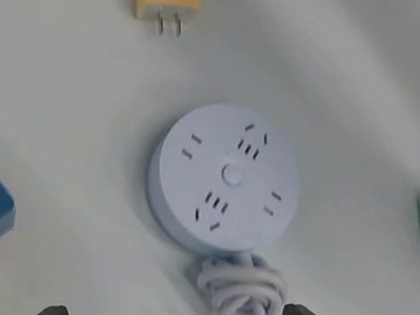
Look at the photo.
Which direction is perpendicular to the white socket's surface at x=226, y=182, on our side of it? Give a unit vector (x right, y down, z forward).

x=0.33, y=-0.32, z=-0.89

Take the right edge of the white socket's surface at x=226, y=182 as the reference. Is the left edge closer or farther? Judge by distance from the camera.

Closer

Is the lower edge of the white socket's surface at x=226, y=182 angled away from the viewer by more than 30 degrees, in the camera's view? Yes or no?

No

